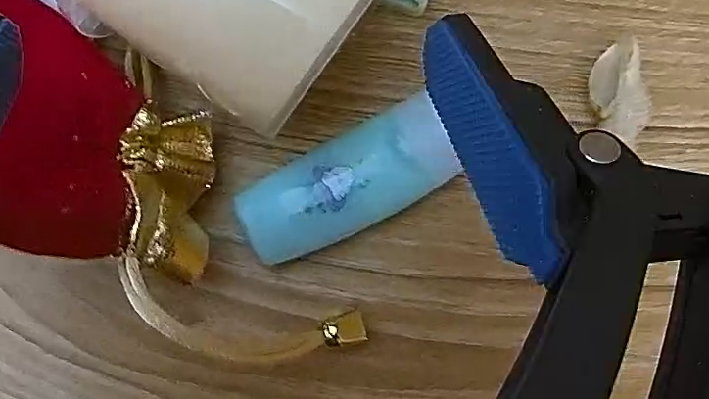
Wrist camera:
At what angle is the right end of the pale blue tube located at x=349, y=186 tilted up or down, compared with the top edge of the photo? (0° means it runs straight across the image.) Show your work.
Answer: Ends: right x=446, y=124; left x=248, y=240
Result: Up by 30°
